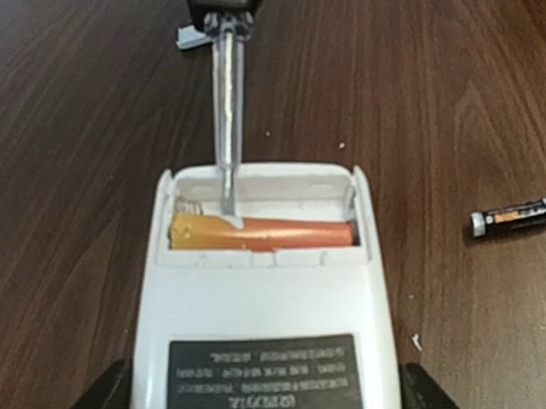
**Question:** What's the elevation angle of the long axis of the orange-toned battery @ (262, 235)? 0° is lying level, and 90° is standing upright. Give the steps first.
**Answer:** Ends: right (353, 234); left (171, 232)
Axis, left to right (right, down, forward): (1.00, 0.01, -0.01)
Up: (-0.24, -0.60, -0.76)
Result: 14°

